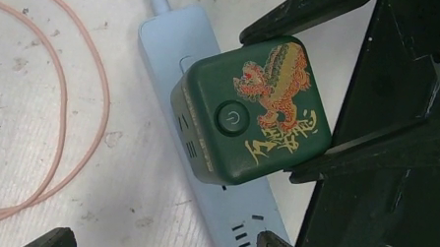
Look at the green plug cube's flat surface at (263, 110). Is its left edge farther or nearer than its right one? Nearer.
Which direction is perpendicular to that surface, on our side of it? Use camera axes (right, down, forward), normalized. (0.27, -0.12, -0.96)
